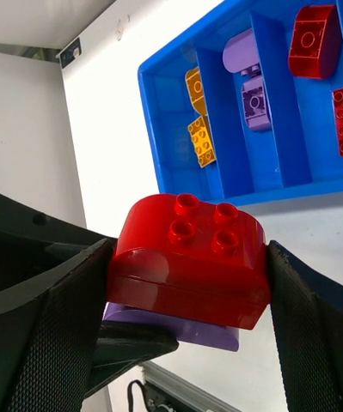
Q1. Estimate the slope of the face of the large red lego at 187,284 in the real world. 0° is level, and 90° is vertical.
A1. 46 degrees

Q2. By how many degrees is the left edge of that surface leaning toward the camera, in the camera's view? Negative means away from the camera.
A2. -8

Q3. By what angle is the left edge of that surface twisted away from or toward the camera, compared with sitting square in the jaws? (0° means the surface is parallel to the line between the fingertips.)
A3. 3 degrees away from the camera

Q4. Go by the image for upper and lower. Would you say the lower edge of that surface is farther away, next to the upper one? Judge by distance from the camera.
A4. yes

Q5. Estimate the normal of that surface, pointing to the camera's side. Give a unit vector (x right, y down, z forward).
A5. (-0.14, 0.53, -0.84)

